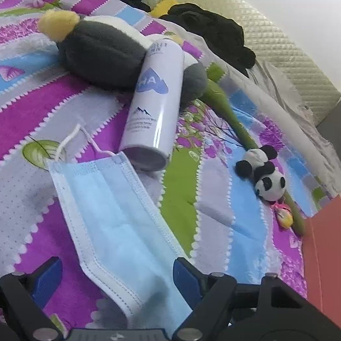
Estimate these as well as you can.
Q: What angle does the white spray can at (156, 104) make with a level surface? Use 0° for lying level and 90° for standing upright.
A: 25 deg
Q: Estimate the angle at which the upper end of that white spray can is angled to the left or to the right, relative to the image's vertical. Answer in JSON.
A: {"direction": "right", "degrees": 11}
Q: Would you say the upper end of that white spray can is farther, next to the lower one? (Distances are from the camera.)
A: yes
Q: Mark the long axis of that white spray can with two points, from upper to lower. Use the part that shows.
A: (167, 38) and (142, 170)
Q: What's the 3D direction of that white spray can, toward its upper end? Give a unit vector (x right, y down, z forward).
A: [0.15, -0.89, 0.42]
